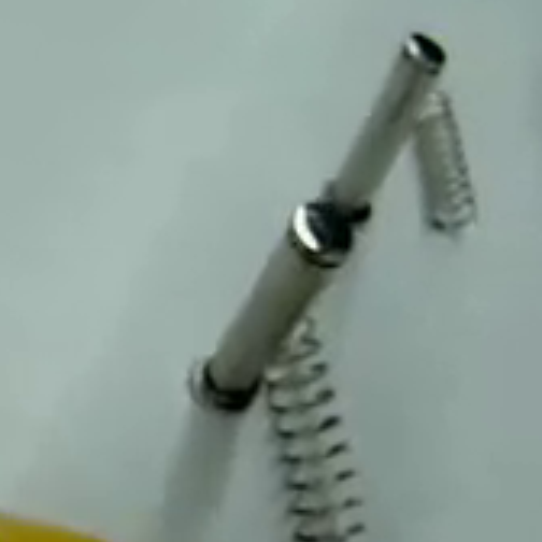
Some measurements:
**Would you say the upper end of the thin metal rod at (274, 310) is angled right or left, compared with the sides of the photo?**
right

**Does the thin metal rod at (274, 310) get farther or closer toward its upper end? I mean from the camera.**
closer

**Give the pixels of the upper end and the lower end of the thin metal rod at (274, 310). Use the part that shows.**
(336, 208) and (207, 408)

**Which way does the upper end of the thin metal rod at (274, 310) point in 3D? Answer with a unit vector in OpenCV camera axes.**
x=0.33, y=-0.56, z=-0.76

